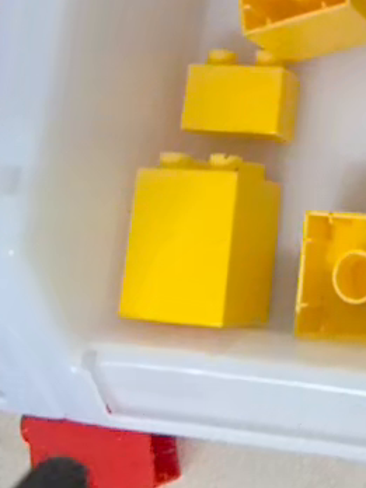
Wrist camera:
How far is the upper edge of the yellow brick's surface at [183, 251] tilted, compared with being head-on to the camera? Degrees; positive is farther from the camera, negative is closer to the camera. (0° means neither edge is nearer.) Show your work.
Normal (right, down, forward): [-0.41, -0.04, -0.91]
Result: 2
